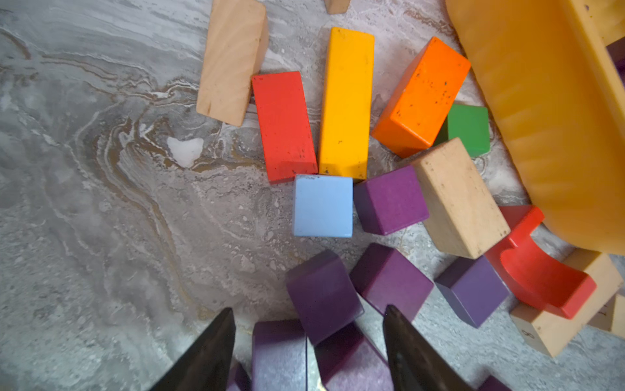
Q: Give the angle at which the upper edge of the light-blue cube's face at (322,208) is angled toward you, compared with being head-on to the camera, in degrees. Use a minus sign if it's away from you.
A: -1
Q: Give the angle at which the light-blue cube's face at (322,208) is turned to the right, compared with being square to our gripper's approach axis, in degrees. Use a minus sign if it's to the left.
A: 9
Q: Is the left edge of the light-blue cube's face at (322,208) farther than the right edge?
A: No.
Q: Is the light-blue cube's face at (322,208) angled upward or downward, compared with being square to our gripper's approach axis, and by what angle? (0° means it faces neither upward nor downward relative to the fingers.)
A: Upward by 32 degrees.
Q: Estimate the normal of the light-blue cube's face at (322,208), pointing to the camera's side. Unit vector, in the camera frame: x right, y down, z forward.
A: (0.14, -0.07, -0.99)
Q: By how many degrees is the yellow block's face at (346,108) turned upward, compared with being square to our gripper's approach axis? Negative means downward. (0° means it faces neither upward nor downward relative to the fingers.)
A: 33
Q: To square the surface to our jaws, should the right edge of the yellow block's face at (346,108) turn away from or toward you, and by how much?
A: Turn it toward me by 7 degrees.
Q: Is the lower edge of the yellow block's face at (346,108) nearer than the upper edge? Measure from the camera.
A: Yes.
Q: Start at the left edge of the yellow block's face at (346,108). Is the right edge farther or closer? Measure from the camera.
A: Farther.
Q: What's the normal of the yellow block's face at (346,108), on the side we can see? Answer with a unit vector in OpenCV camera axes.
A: (0.13, -0.09, -0.99)
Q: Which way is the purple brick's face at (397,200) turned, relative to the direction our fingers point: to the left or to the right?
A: To the right.
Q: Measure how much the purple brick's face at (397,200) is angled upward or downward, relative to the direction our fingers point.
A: Upward by 32 degrees.
